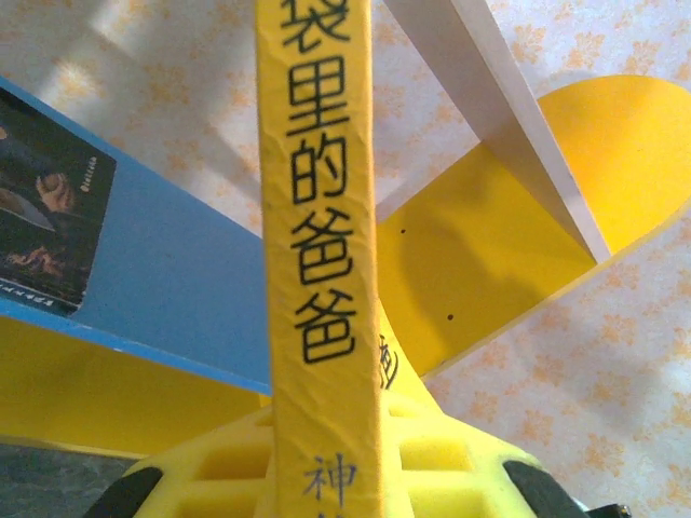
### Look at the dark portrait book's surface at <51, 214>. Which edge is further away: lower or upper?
the upper edge

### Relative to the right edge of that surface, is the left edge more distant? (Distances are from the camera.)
nope

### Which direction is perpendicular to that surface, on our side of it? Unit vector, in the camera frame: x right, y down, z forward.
x=0.76, y=-0.56, z=-0.33

